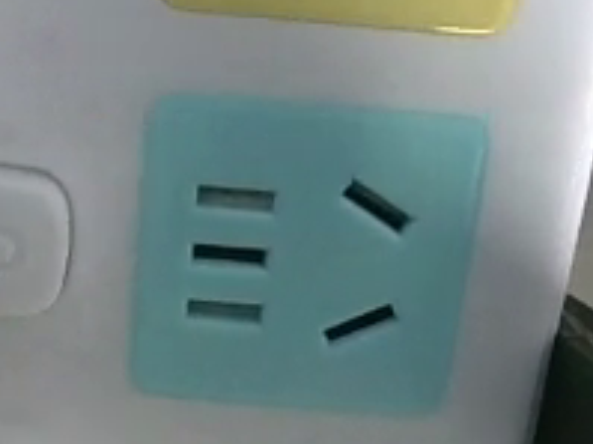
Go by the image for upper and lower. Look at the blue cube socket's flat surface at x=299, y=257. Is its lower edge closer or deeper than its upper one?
Deeper.

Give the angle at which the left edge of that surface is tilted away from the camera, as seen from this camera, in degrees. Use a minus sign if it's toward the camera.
-6

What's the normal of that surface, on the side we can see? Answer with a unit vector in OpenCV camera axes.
[0.10, 0.38, -0.92]

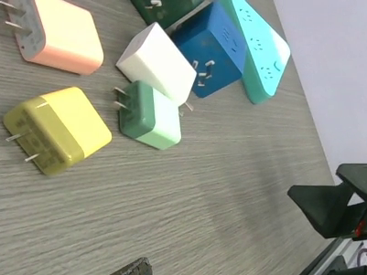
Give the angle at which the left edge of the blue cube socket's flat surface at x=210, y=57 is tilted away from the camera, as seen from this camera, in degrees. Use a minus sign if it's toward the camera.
6

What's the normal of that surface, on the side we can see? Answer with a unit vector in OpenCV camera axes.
[-0.13, 0.67, -0.73]

